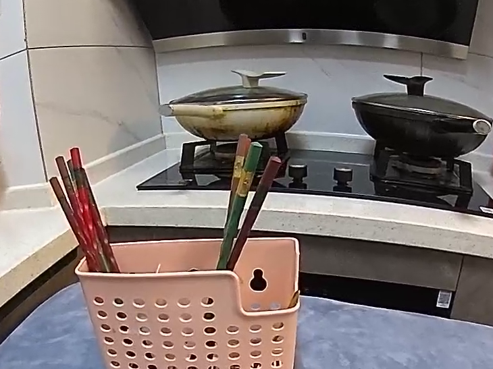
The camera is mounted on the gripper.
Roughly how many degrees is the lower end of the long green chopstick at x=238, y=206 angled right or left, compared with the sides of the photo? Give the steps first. Ends: lower x=219, y=270; upper x=257, y=142
Result: left by 16 deg
